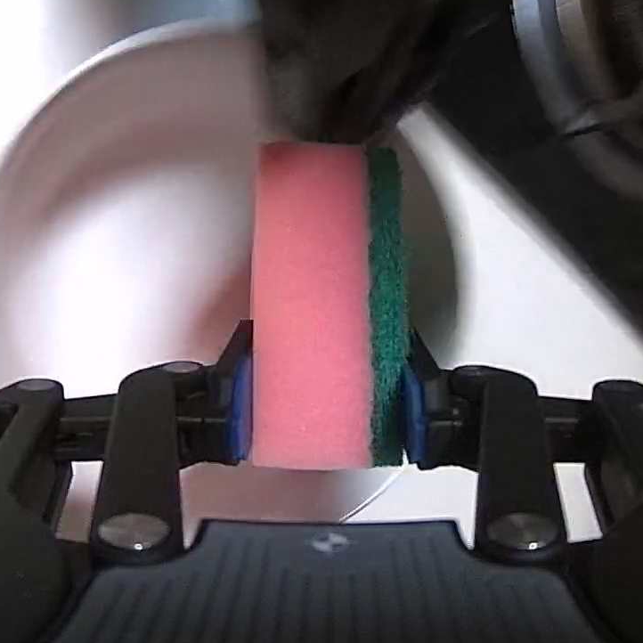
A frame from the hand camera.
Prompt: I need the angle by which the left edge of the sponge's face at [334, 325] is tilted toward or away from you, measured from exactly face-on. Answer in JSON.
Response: {"direction": "toward", "degrees": 3}

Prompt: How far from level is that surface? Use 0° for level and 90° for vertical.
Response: 27 degrees.

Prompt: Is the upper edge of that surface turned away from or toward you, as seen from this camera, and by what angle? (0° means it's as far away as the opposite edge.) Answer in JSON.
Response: {"direction": "away", "degrees": 9}

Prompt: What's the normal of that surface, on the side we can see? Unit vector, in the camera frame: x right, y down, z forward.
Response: [0.04, -0.15, -0.99]

